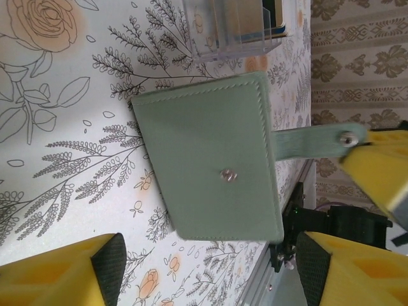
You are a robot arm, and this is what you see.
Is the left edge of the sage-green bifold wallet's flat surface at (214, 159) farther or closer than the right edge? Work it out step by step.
Normal (right, down, forward): x=-0.28, y=0.46, z=-0.85
Result: Farther.
